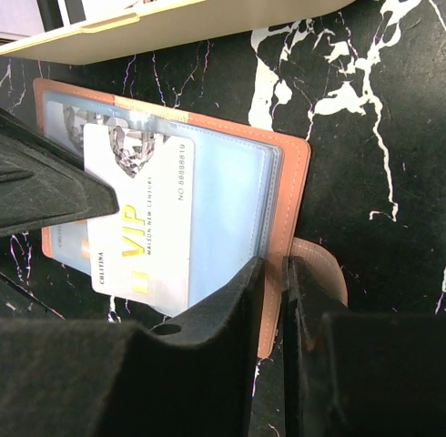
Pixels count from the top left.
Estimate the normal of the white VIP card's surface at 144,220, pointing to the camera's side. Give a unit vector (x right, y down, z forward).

x=-0.48, y=0.26, z=-0.84

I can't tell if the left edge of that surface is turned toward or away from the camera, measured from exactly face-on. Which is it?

Away.

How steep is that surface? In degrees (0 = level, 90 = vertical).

6°.

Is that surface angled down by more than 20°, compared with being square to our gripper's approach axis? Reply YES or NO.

NO

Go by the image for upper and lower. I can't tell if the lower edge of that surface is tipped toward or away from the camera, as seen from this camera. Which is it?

Away.

